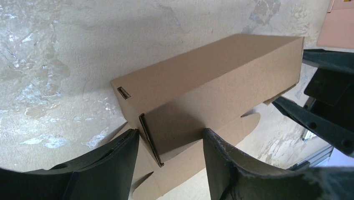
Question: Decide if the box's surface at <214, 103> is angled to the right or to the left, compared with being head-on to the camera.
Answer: to the right

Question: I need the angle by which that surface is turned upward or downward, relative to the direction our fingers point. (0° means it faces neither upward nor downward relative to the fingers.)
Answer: 30 degrees upward

